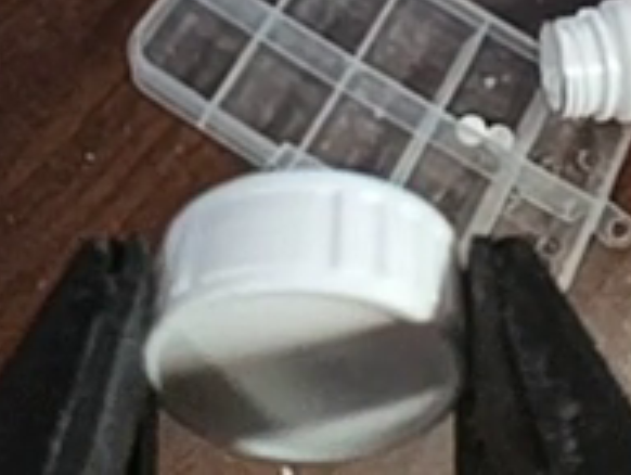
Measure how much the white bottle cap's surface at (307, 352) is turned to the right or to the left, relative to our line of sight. Left by 4°.
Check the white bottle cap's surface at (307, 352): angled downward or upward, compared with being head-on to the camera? Down.
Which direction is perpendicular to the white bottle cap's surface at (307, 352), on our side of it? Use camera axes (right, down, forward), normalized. [-0.03, 0.73, -0.69]
